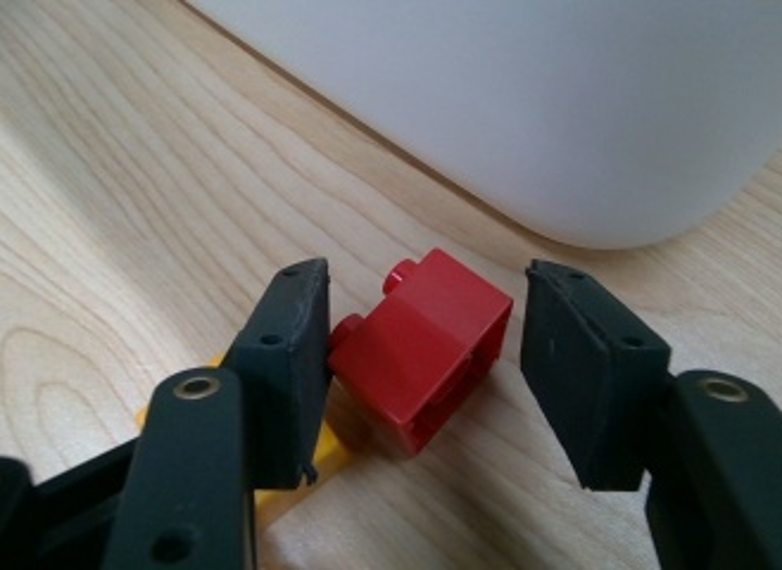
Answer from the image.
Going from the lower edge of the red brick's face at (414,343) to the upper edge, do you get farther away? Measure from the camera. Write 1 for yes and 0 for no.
1
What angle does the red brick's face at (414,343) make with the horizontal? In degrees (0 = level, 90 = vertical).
3°
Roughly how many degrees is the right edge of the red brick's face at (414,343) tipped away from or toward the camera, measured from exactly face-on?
toward the camera by 5°
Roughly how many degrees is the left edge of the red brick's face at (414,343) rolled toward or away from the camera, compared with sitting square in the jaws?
away from the camera by 7°
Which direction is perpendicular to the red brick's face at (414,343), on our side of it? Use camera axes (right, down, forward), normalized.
(-0.11, -0.49, -0.86)
